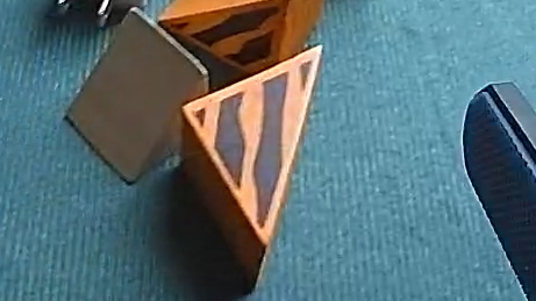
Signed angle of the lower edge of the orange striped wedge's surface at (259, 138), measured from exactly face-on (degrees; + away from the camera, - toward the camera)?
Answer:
-28
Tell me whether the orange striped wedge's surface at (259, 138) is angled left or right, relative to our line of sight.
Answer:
right
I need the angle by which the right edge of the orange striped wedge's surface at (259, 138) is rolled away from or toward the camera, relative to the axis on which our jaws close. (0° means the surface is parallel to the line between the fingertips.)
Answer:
away by 4°
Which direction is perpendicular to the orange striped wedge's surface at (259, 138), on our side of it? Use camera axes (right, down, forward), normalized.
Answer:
(0.14, -0.45, -0.88)
